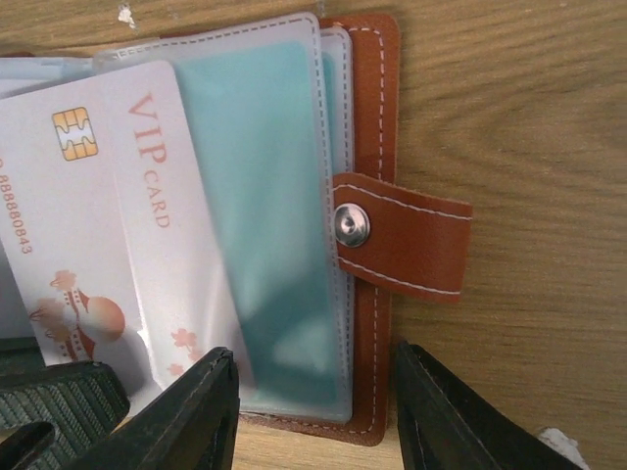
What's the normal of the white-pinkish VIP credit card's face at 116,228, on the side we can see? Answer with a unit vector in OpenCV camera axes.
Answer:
x=-0.22, y=0.19, z=-0.96
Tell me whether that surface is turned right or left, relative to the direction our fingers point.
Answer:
Left
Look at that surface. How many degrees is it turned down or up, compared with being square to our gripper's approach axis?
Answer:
Up by 15°
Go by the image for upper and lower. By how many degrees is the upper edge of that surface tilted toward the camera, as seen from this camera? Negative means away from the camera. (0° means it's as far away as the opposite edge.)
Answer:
13
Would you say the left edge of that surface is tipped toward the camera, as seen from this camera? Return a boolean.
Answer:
False
